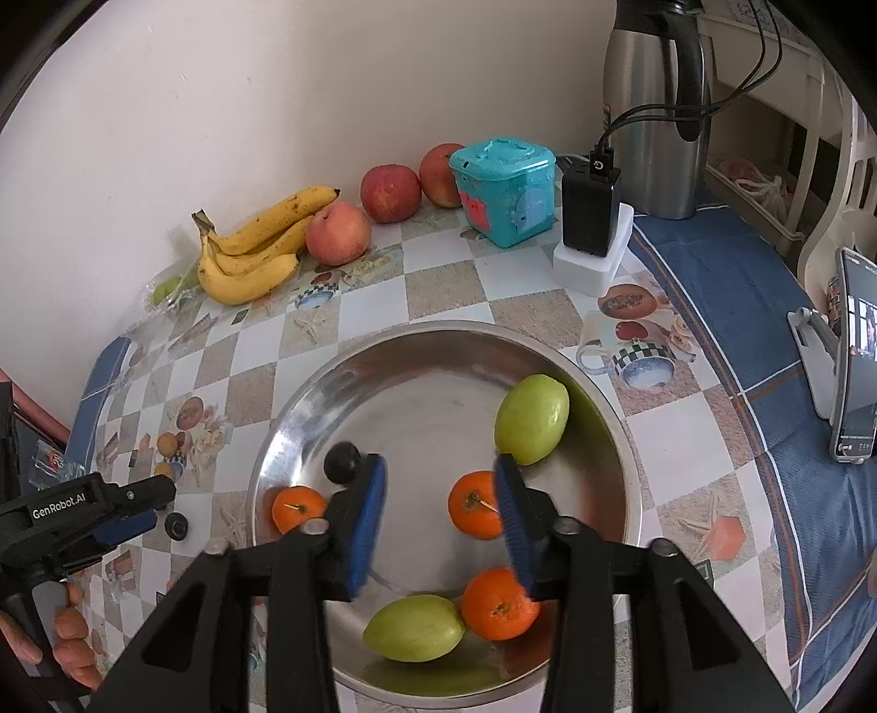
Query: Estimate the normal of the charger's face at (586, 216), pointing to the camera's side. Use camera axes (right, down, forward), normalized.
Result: [-0.49, 0.78, -0.38]
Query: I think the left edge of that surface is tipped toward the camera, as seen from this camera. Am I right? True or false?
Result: false
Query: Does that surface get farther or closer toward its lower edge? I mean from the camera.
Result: farther
